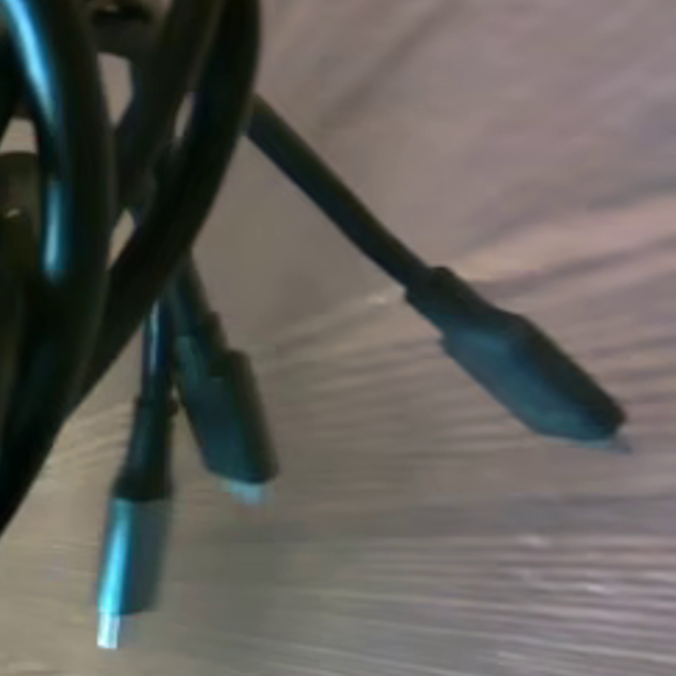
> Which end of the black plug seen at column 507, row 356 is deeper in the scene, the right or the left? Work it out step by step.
Ends: right column 602, row 443; left column 421, row 276
Axis, left to right (right, down, forward): (0.51, 0.65, -0.56)
Result: Left
